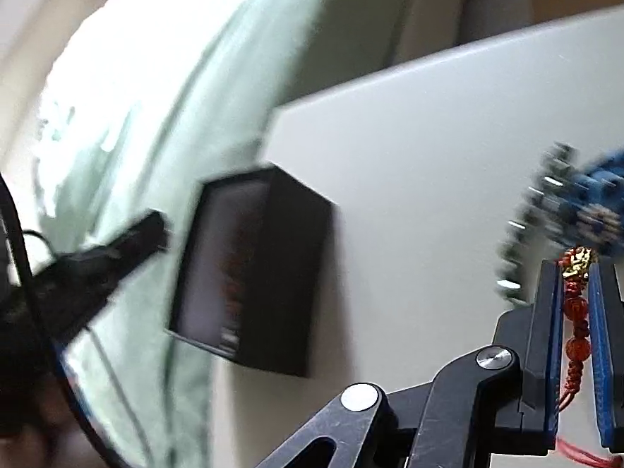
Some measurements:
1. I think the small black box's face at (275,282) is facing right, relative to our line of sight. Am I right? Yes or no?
yes
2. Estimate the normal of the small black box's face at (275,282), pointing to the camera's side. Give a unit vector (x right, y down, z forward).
[0.67, -0.05, -0.74]
